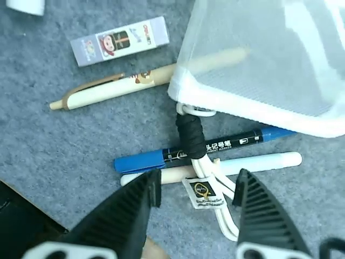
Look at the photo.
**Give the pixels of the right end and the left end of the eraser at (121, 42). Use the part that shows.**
(167, 31) and (73, 53)

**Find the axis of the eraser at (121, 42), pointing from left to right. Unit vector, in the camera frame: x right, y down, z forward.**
[0.97, -0.21, -0.11]

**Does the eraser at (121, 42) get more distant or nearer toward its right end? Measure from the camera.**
Nearer

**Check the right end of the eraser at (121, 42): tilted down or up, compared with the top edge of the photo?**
Up

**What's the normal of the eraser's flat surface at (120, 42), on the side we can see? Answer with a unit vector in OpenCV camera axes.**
[-0.04, 0.32, -0.95]

